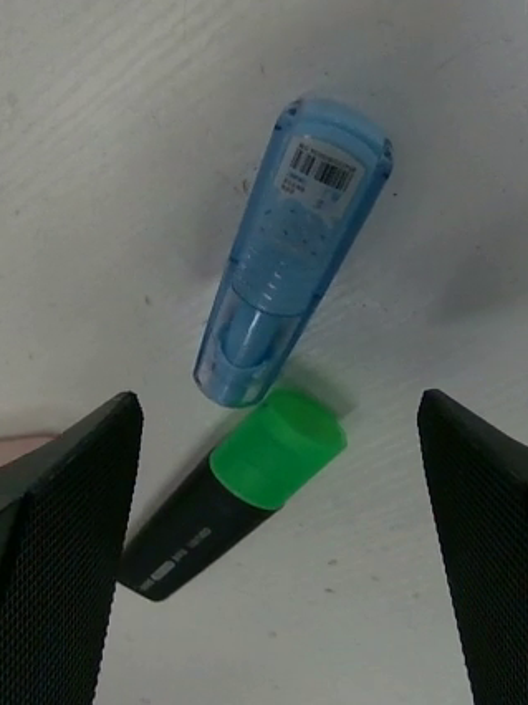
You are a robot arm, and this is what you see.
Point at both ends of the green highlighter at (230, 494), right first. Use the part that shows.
(323, 403) and (129, 592)

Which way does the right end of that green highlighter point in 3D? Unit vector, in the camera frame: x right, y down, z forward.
(0.55, -0.62, -0.56)

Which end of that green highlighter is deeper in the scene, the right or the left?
the left end

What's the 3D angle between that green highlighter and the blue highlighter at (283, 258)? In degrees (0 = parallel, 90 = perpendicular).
14 degrees

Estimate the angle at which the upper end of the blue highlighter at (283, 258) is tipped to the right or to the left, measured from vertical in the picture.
to the right by 23 degrees

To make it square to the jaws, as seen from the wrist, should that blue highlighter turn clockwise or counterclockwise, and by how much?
turn it counterclockwise by 21 degrees

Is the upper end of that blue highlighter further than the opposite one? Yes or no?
no

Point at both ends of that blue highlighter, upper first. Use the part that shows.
(347, 107) and (221, 404)

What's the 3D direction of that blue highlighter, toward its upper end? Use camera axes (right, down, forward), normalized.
(0.33, -0.72, -0.61)

